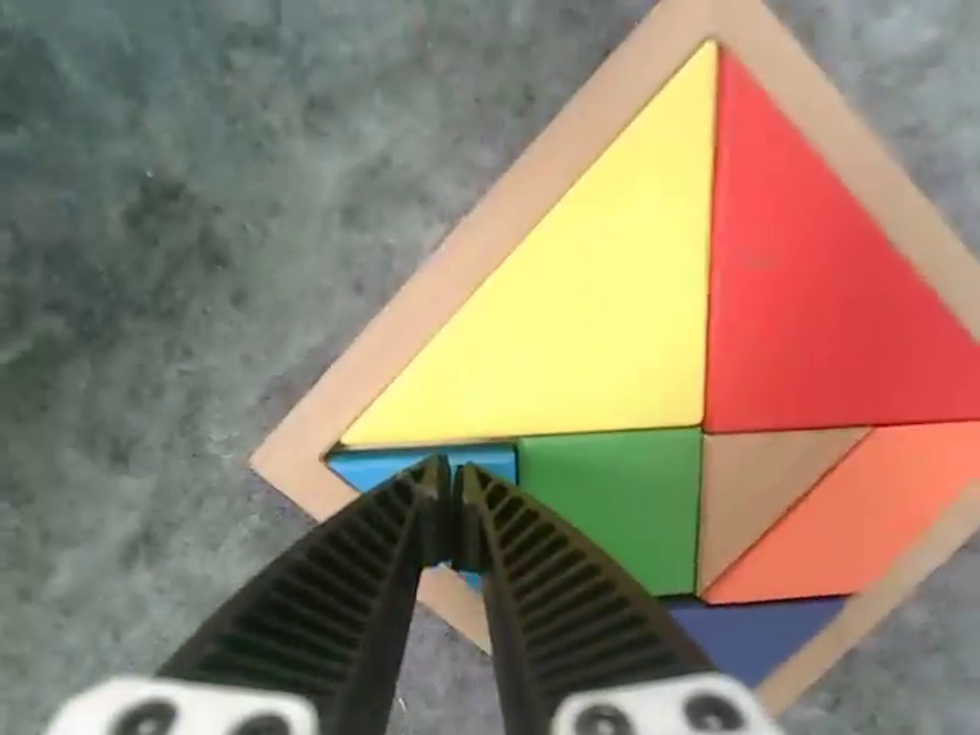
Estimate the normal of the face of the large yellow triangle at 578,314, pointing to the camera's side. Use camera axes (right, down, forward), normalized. (0.05, 0.20, -0.98)
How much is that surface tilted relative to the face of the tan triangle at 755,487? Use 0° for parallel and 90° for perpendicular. 2 deg.
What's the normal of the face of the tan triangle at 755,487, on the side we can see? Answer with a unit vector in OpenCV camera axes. (0.08, 0.20, -0.98)
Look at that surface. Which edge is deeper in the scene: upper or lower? Lower.
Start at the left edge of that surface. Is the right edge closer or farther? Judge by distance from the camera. Farther.
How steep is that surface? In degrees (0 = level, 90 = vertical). 0 deg.
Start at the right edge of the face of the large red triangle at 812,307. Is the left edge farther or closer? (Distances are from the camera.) Closer.
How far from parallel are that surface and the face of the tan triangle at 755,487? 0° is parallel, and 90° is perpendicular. 1 deg.
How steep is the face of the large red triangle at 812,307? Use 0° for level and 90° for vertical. 1 deg.
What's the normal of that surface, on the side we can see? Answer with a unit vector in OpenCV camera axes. (0.10, 0.20, -0.98)
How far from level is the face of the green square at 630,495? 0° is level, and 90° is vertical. 2 deg.
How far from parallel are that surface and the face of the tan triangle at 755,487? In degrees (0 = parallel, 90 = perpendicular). 2 deg.
